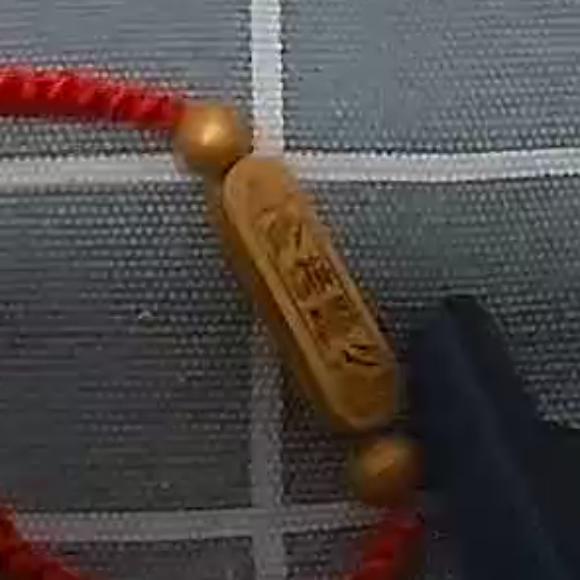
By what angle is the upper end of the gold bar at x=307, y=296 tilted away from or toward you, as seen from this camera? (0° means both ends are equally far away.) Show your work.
Ends: upper x=236, y=162; lower x=377, y=429
Axis, lower to upper (right, down, forward): [-0.46, -0.88, 0.07]
Result: 3° away.
